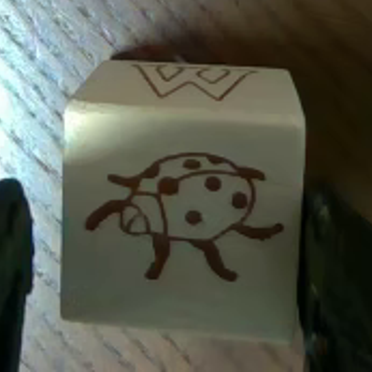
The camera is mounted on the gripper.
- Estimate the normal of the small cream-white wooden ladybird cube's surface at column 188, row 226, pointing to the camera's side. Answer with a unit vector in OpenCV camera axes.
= x=-0.05, y=0.29, z=-0.96
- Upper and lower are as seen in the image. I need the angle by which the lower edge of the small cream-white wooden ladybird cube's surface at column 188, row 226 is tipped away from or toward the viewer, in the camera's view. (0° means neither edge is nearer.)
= 20° away from the viewer.
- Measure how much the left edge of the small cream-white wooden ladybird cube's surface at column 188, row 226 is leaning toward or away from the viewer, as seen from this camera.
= 3° away from the viewer.
